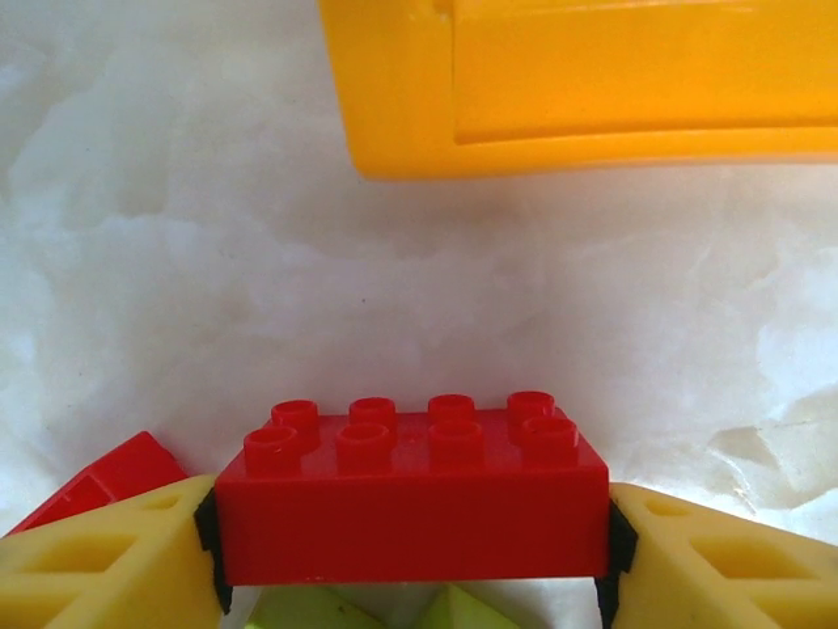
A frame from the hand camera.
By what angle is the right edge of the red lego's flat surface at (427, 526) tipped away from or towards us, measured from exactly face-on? 0°
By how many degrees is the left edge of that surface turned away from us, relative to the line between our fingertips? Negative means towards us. 1
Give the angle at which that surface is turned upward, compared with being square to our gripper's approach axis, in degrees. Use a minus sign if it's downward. 17
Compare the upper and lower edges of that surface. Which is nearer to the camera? upper
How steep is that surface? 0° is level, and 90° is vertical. 1°
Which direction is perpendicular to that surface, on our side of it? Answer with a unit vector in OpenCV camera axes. x=-0.01, y=0.15, z=-0.99
